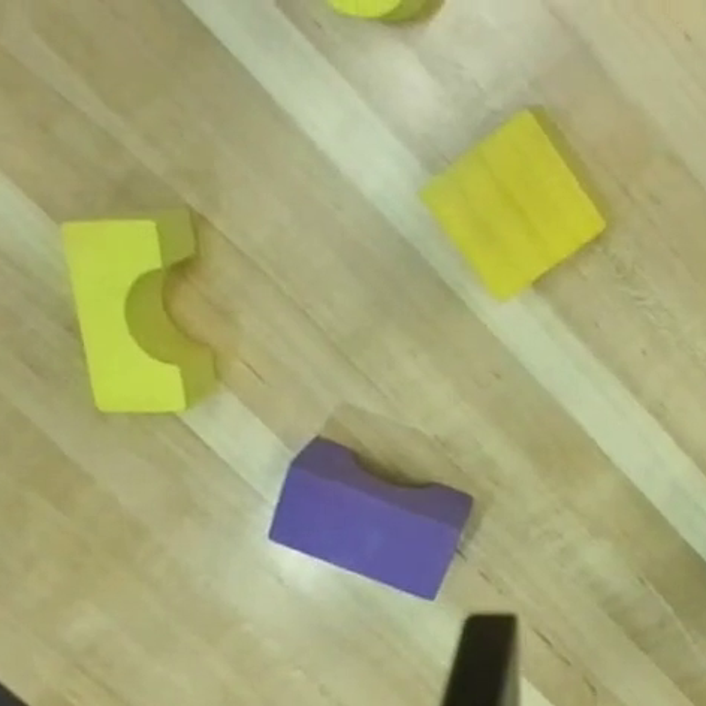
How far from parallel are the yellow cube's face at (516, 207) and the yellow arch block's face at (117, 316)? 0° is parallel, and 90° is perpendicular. 2°.
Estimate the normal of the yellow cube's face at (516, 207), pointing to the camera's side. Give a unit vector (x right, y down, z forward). [-0.24, 0.27, -0.93]
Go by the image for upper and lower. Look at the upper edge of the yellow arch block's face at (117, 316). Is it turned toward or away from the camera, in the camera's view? Toward.
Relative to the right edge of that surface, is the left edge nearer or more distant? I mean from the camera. More distant.
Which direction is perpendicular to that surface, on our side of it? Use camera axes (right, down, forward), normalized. [-0.25, 0.23, -0.94]
